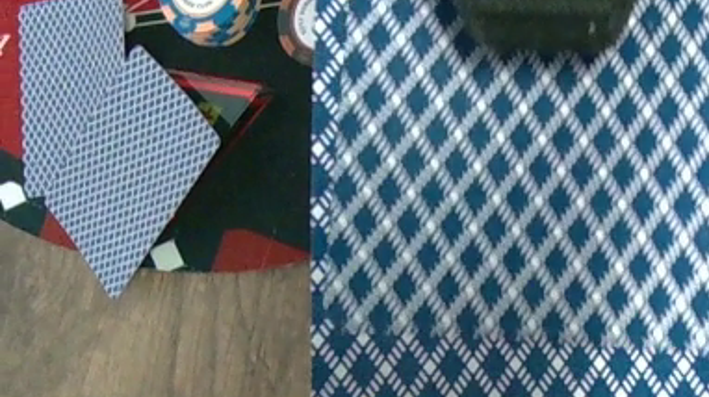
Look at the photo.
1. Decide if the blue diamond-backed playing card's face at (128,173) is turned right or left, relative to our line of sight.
left
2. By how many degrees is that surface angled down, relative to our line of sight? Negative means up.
-5
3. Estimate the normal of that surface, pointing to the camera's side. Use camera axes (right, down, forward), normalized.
(-0.63, -0.02, -0.77)
